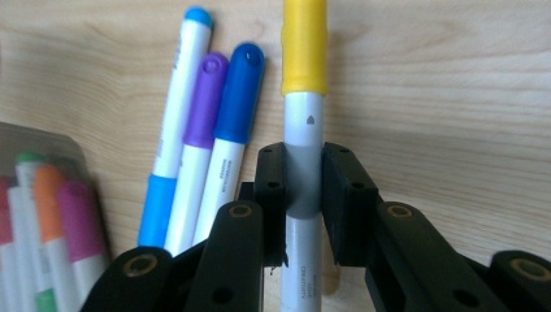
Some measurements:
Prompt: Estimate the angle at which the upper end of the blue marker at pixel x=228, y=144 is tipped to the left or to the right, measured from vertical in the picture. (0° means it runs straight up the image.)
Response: to the right by 14 degrees

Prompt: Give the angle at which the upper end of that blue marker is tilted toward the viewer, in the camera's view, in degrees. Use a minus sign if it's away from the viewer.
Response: 3

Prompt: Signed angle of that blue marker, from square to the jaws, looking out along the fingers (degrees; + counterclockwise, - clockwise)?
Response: -14

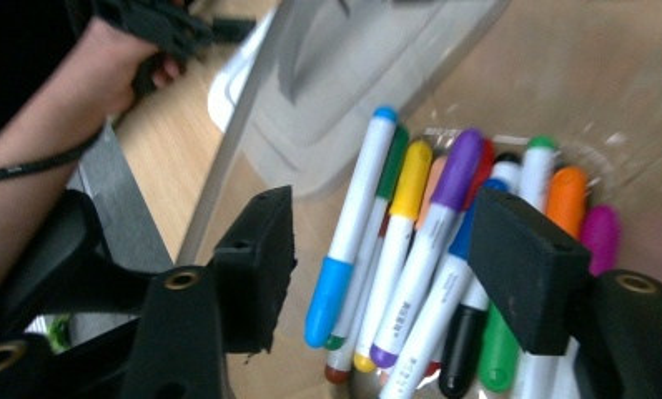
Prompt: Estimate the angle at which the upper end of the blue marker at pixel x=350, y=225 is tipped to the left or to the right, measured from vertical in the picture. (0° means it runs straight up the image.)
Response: to the right by 17 degrees

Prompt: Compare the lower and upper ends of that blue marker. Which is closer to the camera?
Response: the lower end

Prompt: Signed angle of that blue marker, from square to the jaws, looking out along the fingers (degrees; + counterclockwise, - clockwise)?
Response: -20

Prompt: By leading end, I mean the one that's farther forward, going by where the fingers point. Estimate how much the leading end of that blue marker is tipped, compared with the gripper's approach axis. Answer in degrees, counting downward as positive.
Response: -58

